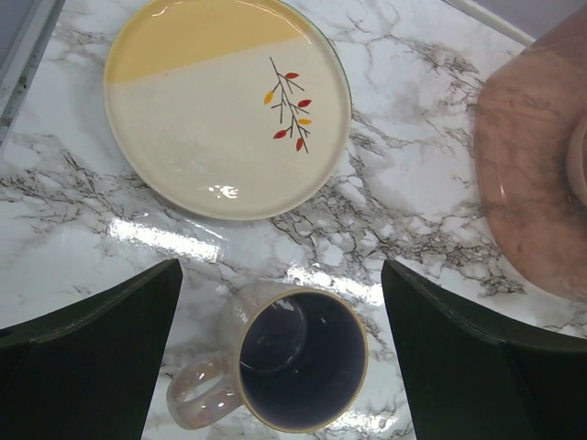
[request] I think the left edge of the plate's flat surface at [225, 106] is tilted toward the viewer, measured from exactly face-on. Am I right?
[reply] Yep.
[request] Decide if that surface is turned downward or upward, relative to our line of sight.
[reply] Upward.
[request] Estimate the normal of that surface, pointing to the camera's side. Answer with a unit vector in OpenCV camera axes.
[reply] [0.30, -0.13, -0.94]
